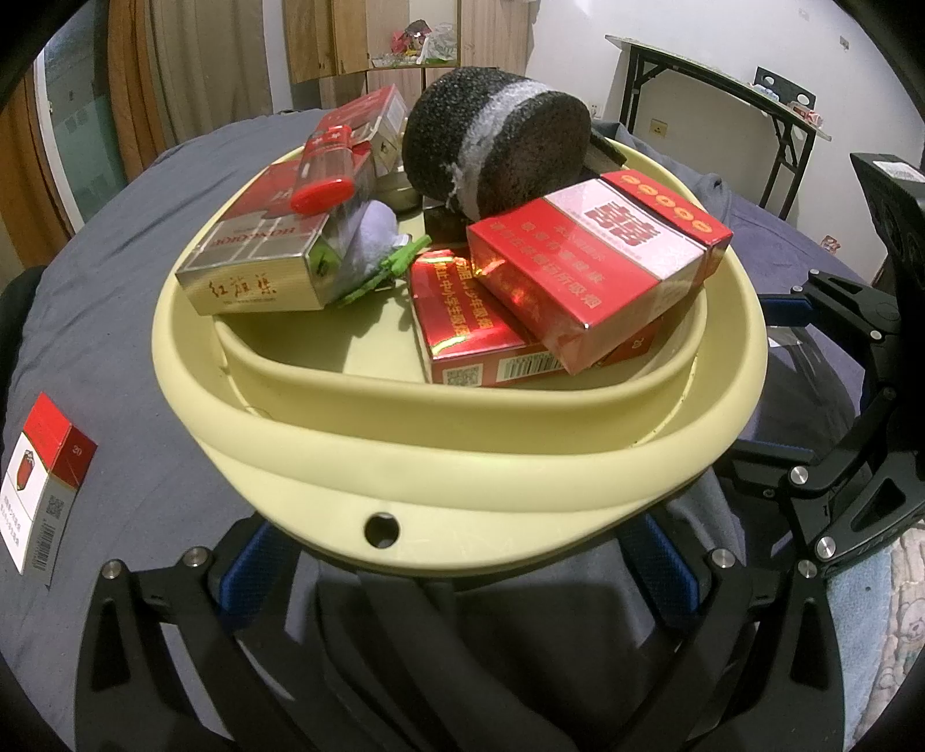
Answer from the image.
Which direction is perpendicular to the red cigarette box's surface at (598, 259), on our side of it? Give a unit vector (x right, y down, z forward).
[-0.05, -0.50, -0.86]
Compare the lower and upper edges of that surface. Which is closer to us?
lower
